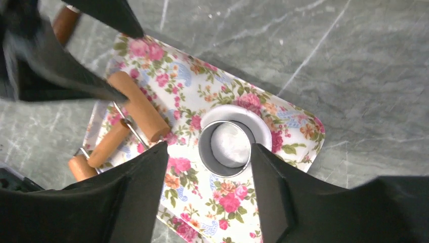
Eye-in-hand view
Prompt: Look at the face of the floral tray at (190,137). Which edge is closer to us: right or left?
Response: Right

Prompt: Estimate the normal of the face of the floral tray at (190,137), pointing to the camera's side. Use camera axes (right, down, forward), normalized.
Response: [-0.39, 0.06, -0.92]

